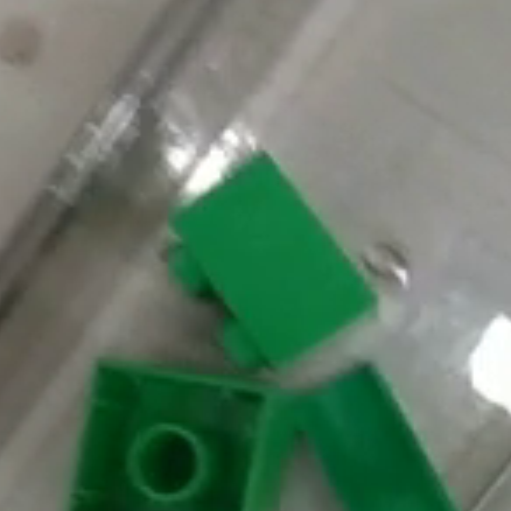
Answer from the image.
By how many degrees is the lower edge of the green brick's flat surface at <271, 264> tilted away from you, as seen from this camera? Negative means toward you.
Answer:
-4
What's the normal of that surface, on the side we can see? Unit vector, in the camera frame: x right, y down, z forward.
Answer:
[-0.02, -0.07, -1.00]
